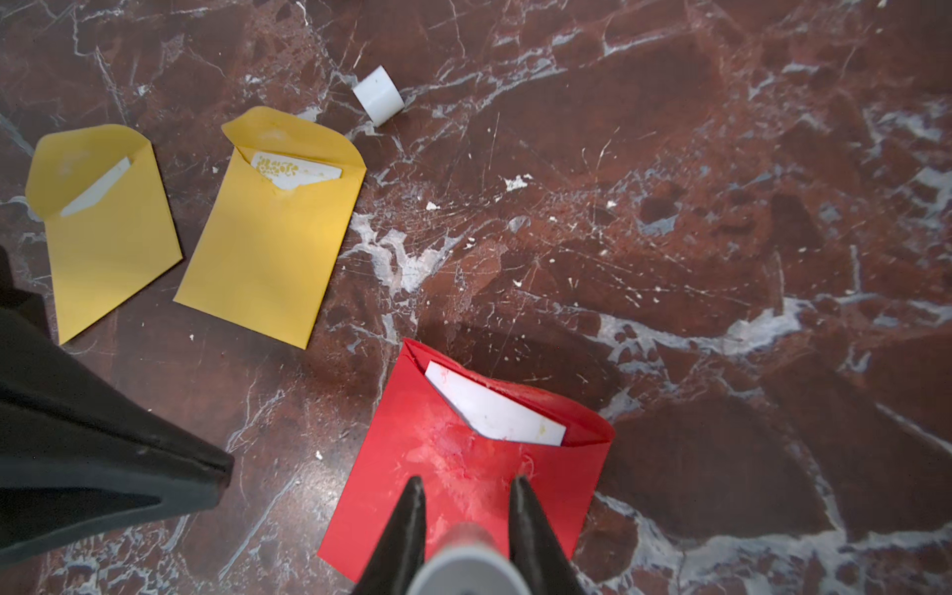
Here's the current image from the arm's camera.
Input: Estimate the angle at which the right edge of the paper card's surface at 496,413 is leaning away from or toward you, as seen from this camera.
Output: Toward me by 8°.
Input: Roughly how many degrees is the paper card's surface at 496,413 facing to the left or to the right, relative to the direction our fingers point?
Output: To the left by 16°.
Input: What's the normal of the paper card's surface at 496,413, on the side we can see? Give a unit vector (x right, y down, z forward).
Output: (-0.20, -0.16, -0.97)
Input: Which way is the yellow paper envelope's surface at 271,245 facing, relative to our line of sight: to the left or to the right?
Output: To the left.
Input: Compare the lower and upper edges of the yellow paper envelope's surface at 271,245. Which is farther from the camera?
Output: The upper edge.
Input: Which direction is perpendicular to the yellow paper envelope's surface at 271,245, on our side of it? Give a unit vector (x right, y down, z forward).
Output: (-0.19, -0.20, -0.96)
